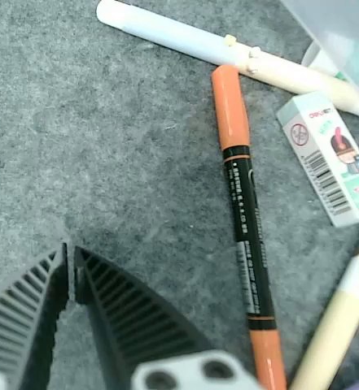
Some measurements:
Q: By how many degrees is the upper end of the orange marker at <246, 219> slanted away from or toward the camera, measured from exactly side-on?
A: 9 degrees away
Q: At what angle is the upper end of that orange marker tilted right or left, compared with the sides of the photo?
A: 8 degrees left
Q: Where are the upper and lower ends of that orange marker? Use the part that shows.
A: <224, 64> and <270, 389>
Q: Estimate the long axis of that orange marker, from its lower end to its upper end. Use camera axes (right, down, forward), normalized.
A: (-0.10, -0.97, 0.21)
